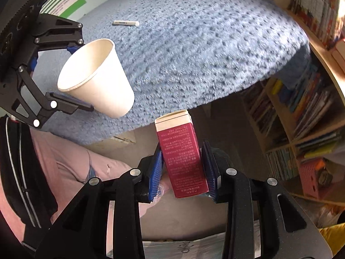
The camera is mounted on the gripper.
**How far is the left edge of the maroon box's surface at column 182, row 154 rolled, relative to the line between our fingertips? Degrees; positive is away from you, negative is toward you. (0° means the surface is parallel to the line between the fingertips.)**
6

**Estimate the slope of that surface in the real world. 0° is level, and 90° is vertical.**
8°

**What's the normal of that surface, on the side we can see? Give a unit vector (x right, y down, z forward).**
[-0.17, -0.10, -0.98]

